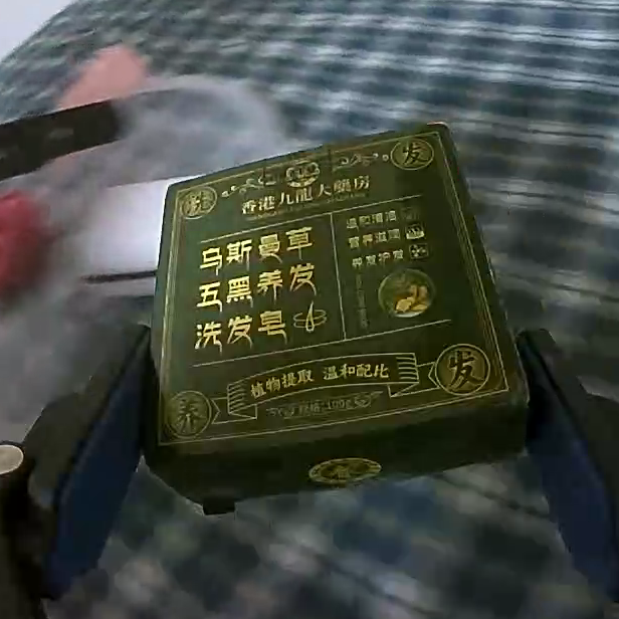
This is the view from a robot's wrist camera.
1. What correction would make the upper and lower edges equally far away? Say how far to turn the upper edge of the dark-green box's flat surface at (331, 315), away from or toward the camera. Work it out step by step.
Normal (right, down, forward): x=-0.25, y=-0.45, z=-0.86
Result: Turn it toward the camera by 27 degrees.
